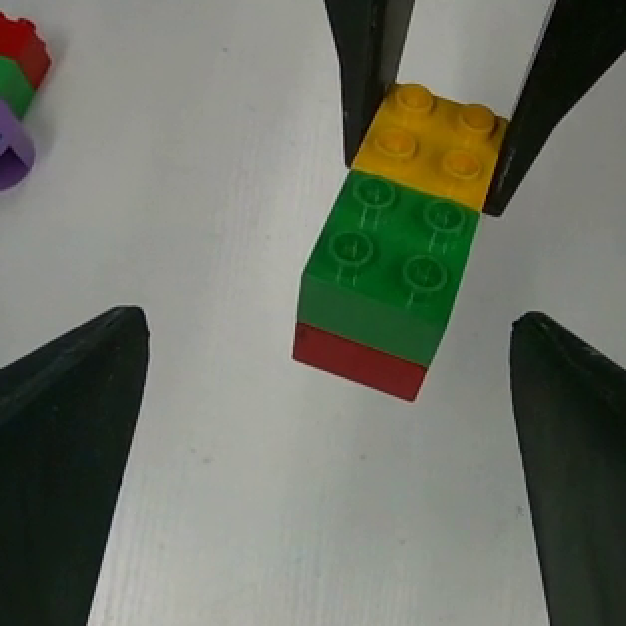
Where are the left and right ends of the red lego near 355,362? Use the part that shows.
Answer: 290,339 and 420,386
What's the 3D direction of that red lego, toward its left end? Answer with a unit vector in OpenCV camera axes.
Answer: x=-0.93, y=-0.33, z=0.13
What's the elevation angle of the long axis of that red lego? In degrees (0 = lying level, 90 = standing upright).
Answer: 4°
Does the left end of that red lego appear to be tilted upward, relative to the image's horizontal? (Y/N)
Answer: Y
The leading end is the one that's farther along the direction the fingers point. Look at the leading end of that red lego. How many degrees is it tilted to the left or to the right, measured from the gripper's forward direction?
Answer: 71° left
